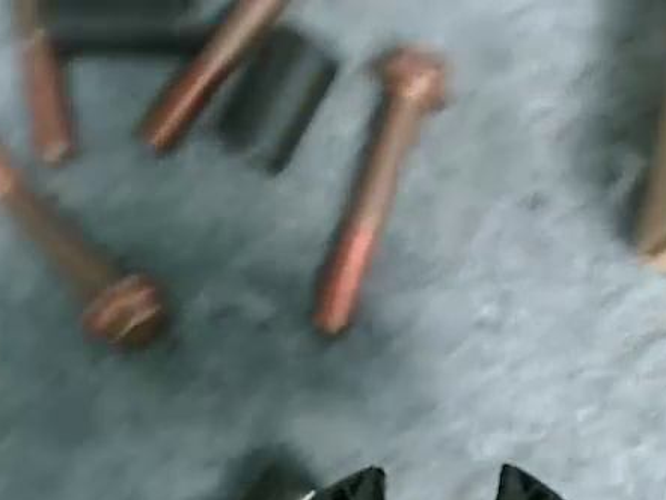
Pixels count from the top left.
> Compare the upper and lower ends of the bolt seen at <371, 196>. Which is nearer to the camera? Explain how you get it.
Ends: lower <322, 331>; upper <424, 49>
Axis, upper to lower (right, down, forward): (-0.35, 0.92, -0.17)
Result: Lower.
